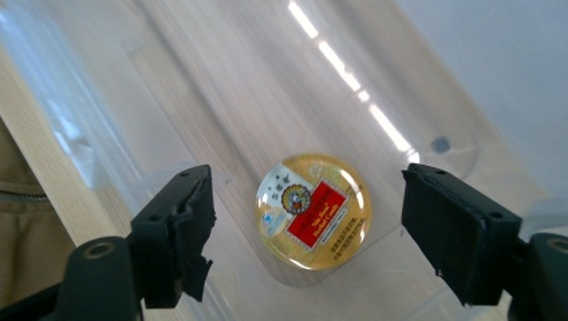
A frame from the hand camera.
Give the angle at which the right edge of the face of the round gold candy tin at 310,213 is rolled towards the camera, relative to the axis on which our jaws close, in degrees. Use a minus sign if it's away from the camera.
3
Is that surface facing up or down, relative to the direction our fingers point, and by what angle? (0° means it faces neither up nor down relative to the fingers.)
26° up.
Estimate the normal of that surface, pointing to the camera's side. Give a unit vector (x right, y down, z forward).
(-0.04, -0.13, -0.99)
